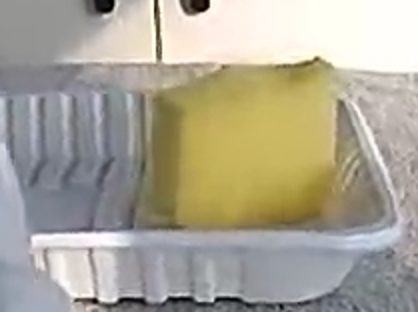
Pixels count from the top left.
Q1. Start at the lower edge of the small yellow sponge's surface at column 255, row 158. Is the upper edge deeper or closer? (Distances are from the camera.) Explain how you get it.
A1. Normal (right, down, forward): (0.40, 0.27, -0.88)
Result: closer

